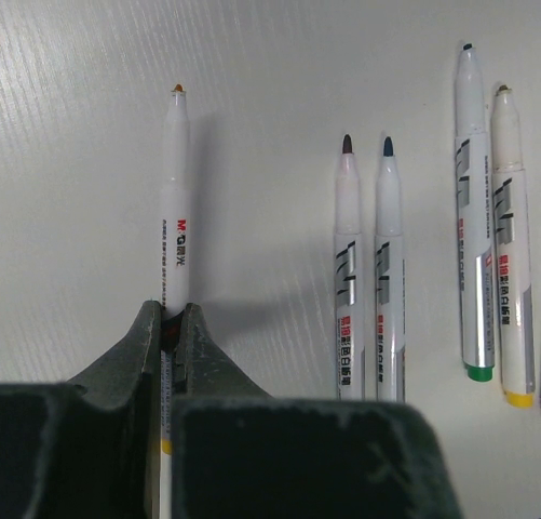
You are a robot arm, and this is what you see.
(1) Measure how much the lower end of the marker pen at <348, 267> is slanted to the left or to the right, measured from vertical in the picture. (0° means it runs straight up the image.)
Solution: Right by 1°.
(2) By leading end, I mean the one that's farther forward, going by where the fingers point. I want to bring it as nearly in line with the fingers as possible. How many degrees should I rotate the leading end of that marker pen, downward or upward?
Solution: Turn it down by 49°.
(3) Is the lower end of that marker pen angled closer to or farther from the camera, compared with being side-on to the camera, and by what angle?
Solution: Farther by 11°.
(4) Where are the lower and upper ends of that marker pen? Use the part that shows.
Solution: <350, 400> and <346, 135>
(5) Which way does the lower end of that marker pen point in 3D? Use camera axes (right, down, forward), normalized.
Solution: x=0.05, y=0.99, z=0.16
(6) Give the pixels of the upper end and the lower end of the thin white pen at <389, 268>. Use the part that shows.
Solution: <387, 136> and <391, 401>
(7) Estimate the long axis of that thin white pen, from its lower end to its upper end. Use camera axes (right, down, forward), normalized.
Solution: x=-0.06, y=-0.98, z=-0.18
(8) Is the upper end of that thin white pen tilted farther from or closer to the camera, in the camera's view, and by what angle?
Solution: Closer by 13°.
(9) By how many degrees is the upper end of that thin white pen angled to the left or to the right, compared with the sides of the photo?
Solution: Left by 1°.
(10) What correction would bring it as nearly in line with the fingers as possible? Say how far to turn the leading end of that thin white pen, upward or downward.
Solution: Turn it down by 50°.
